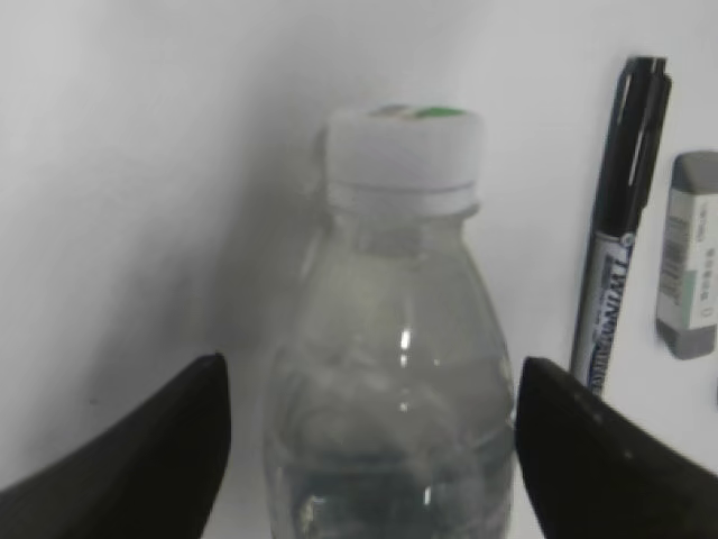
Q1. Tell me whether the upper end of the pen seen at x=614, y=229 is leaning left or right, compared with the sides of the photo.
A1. Right

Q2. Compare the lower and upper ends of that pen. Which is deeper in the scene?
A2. The lower end

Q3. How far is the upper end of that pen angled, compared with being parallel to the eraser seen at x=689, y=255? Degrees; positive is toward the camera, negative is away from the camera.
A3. -5

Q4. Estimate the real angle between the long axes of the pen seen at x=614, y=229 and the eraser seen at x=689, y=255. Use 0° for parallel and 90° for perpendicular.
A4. 10 degrees

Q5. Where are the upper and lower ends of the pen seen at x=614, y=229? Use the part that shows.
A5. x=648, y=57 and x=584, y=391

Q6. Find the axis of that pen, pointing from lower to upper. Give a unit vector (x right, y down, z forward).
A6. (0.03, -0.93, -0.36)

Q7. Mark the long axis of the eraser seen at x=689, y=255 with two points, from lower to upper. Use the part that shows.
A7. x=682, y=359 and x=696, y=152

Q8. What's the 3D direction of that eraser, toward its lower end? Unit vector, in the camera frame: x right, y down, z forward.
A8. (0.14, 0.92, 0.37)

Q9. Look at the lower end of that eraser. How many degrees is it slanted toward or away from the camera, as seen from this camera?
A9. Away from the camera by 22 degrees

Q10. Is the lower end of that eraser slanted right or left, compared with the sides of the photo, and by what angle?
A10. Left by 4 degrees

